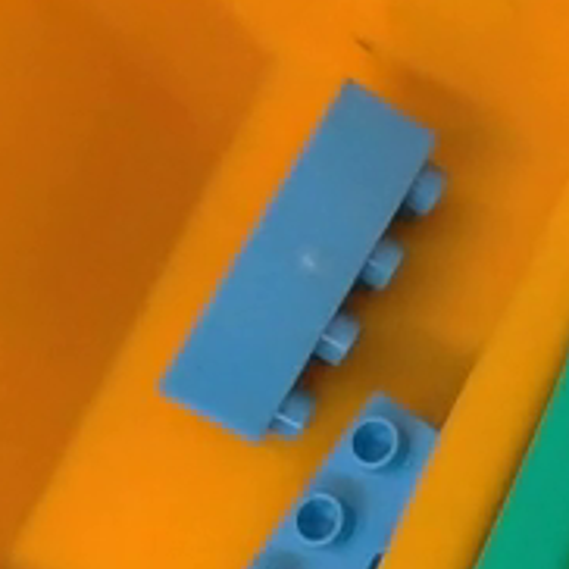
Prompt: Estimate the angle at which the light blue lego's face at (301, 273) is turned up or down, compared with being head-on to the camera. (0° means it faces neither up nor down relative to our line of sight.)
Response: 10 deg up

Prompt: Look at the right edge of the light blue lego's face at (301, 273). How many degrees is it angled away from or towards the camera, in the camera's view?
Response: 3 deg towards

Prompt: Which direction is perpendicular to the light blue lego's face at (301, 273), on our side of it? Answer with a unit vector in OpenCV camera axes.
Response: [-0.06, -0.16, -0.99]

